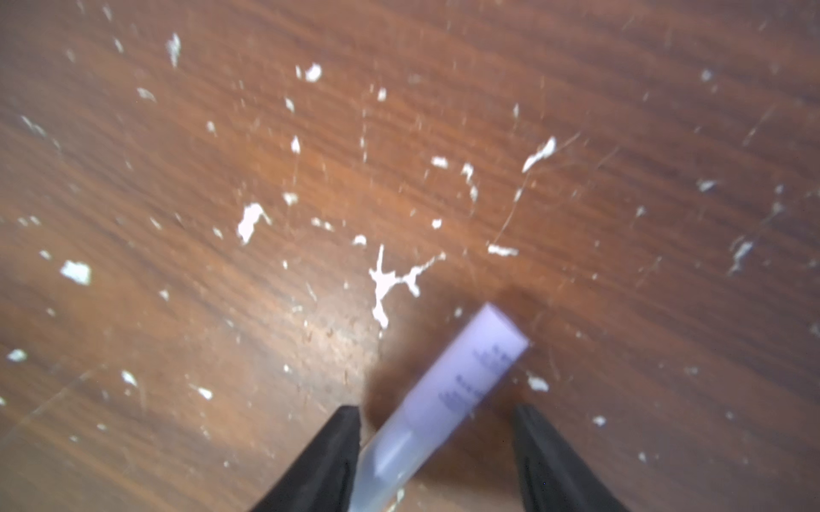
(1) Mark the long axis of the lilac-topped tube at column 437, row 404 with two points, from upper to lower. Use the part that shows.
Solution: column 508, row 318 and column 349, row 510
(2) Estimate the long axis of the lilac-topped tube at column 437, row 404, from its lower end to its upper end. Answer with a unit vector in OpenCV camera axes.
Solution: [0.67, -0.74, -0.01]
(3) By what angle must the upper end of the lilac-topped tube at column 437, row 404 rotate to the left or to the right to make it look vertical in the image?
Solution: turn it left by 40°
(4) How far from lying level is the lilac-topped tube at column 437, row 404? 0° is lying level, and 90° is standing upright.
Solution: 7°
